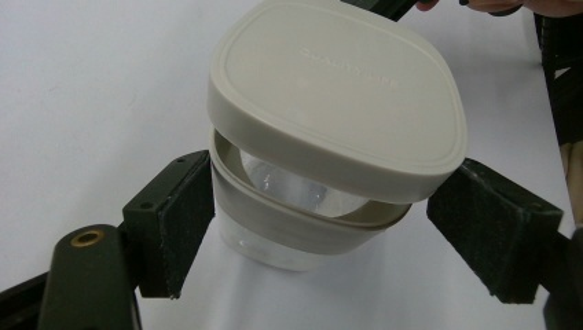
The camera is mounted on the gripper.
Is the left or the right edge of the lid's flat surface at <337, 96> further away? Right
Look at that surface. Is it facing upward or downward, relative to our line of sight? Up
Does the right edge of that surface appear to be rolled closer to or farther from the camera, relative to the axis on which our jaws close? Farther
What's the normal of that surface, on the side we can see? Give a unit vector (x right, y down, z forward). (0.20, -0.53, -0.82)
